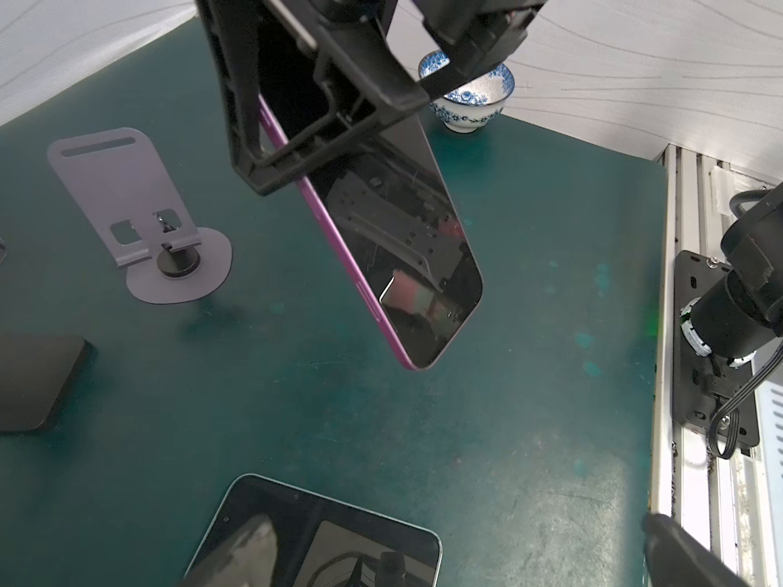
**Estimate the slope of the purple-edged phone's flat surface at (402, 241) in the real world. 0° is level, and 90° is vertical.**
52 deg.

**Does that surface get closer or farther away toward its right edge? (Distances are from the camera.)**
Farther away.

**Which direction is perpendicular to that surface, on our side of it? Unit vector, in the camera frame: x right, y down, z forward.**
[0.66, -0.04, -0.75]

